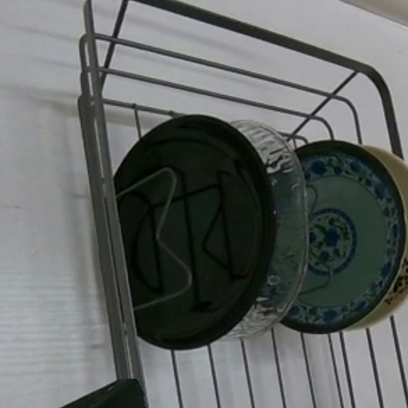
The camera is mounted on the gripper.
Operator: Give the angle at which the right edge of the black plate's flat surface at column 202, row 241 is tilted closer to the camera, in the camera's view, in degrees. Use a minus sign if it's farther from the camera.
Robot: 35
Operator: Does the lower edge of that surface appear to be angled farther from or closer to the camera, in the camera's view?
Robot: Closer to the camera.
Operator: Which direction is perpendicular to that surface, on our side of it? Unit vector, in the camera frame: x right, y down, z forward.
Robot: [-0.56, -0.18, -0.80]
